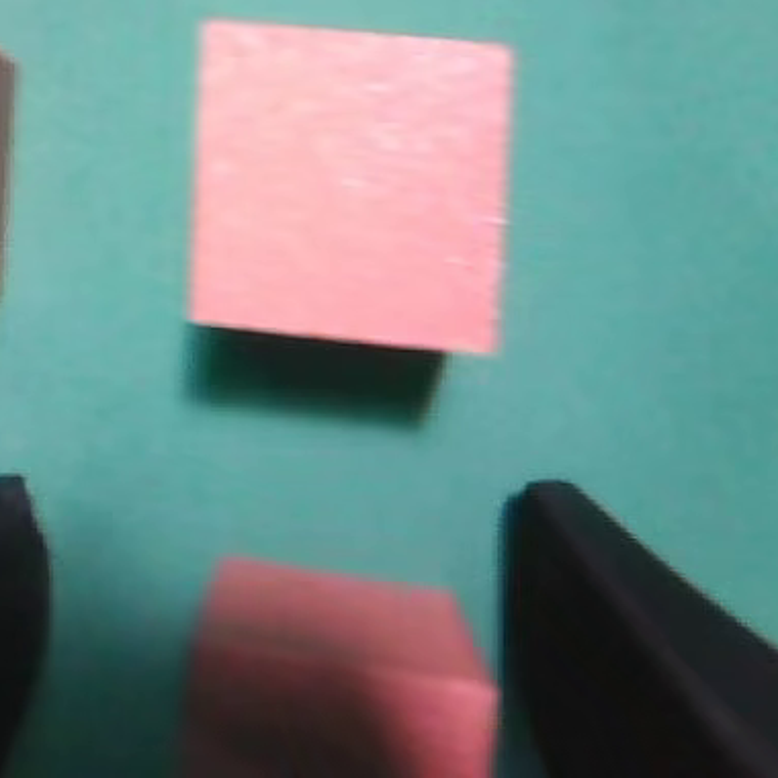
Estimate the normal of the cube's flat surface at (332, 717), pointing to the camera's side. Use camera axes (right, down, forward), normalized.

[0.02, 0.07, -1.00]

